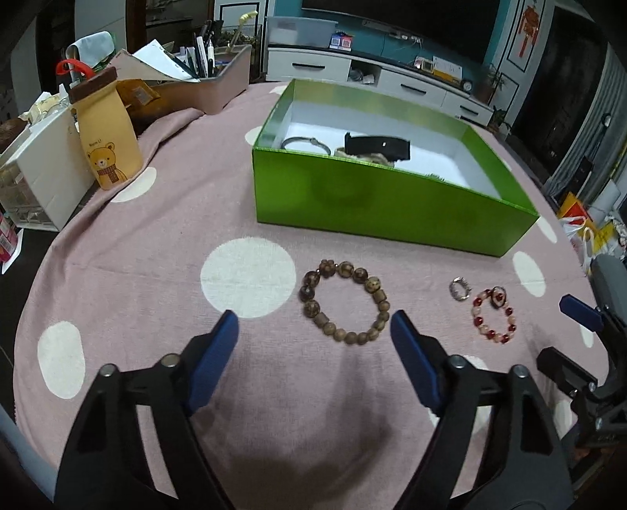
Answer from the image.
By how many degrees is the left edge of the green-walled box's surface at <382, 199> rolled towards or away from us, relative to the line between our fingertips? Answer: 4° away
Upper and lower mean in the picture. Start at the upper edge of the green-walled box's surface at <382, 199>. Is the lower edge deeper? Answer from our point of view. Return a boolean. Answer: true
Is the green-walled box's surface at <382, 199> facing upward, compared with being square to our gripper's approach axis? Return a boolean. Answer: false
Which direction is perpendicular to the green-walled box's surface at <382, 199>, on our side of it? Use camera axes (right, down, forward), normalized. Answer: (-0.06, 0.82, -0.57)
